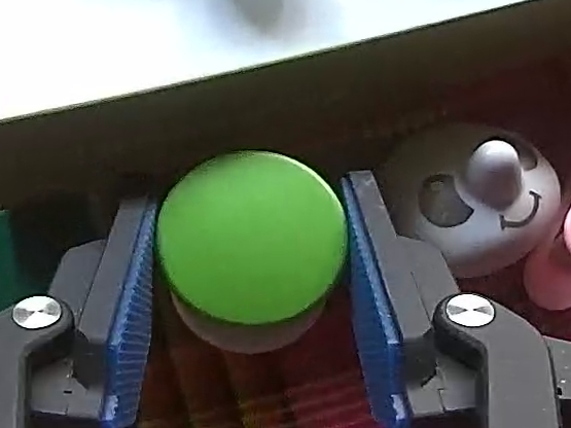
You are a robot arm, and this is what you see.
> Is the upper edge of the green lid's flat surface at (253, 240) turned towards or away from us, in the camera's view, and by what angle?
Away from us by 17 degrees
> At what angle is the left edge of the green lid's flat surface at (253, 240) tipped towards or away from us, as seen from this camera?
Towards us by 2 degrees
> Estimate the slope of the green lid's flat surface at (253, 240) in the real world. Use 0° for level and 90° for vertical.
3 degrees
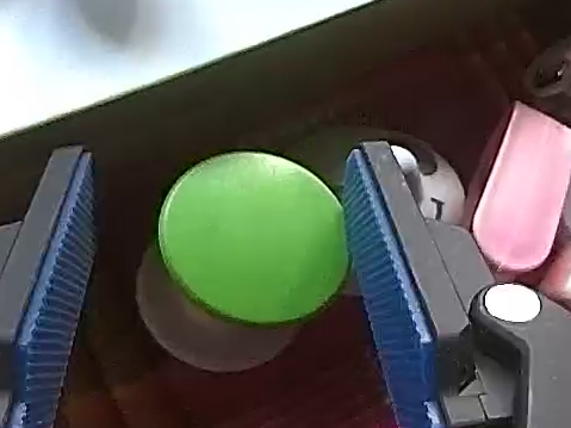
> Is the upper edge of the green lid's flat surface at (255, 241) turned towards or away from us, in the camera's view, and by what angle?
Away from us by 23 degrees
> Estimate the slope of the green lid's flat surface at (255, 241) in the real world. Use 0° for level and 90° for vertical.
3 degrees
